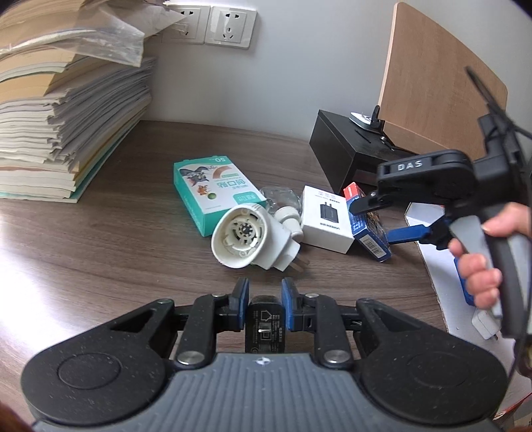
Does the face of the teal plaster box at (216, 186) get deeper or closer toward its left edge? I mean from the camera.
Closer
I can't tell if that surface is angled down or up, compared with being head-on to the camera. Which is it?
Up
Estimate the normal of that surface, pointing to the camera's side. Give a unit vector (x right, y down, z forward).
[0.21, -0.76, -0.62]
